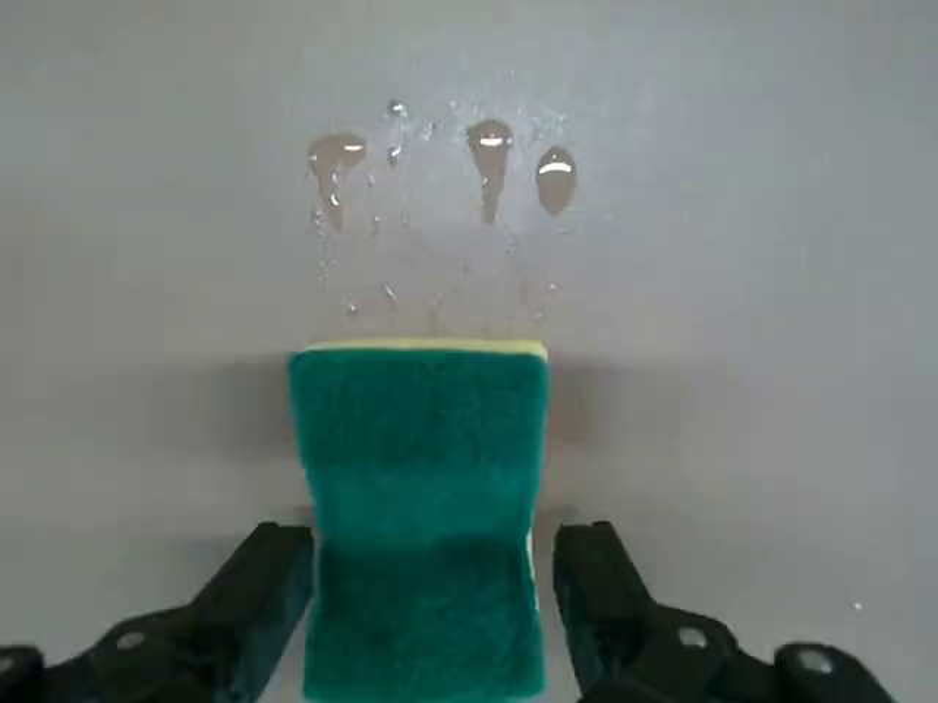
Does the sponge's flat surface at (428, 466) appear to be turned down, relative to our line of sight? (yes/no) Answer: yes
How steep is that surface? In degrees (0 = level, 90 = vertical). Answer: 4 deg
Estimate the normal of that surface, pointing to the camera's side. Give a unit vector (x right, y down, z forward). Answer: [-0.01, 0.20, -0.98]
